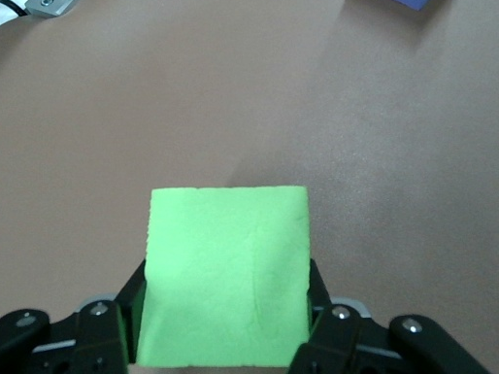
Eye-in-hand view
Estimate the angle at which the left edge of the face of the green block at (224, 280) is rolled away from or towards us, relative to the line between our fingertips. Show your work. Normal (right, down, forward): x=-0.07, y=-0.31, z=-0.95
Line between the fingertips: x=1.00, y=-0.02, z=-0.02
Result: 3° away.
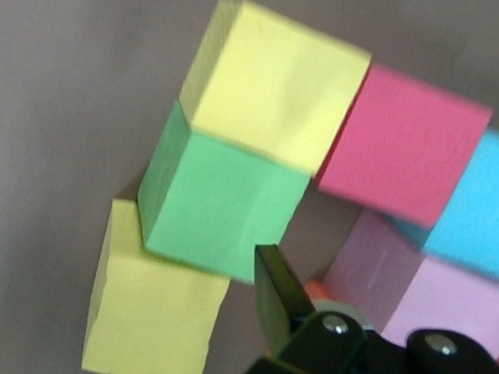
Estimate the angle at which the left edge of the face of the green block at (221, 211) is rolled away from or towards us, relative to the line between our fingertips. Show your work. Normal (right, down, forward): x=0.23, y=0.41, z=-0.88
Line between the fingertips: x=0.98, y=-0.04, z=0.21
Result: 1° towards.
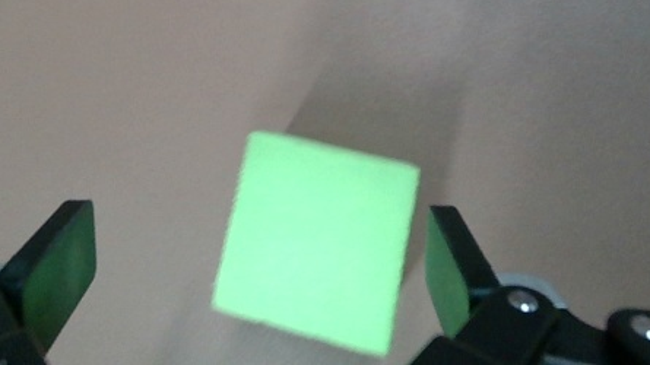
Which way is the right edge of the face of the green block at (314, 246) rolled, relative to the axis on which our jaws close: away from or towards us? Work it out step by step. Normal (right, down, forward): x=-0.13, y=0.08, z=-0.99
Line between the fingertips: x=1.00, y=-0.02, z=0.04
Result: Towards.
